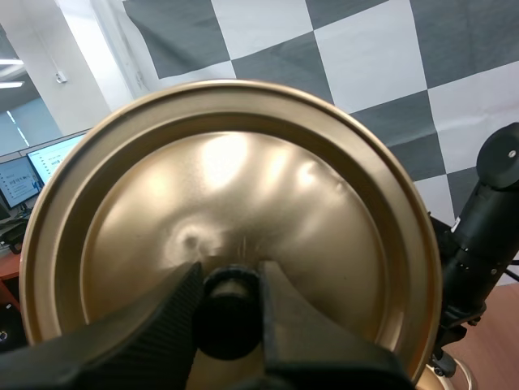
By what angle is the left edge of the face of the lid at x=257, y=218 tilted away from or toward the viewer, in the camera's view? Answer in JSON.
{"direction": "away", "degrees": 2}
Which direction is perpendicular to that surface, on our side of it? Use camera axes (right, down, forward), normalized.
x=-0.04, y=-0.02, z=-1.00
